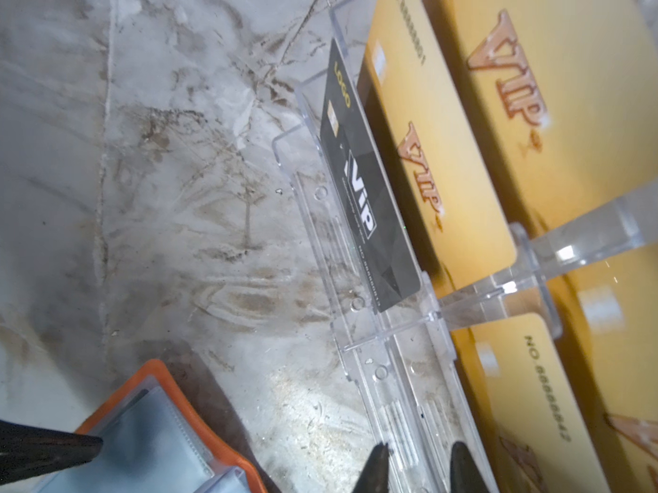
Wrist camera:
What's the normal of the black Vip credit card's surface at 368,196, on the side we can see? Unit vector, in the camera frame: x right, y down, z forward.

[-0.95, 0.25, -0.19]

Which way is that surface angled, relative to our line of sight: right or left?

left

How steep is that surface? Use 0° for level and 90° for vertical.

61°

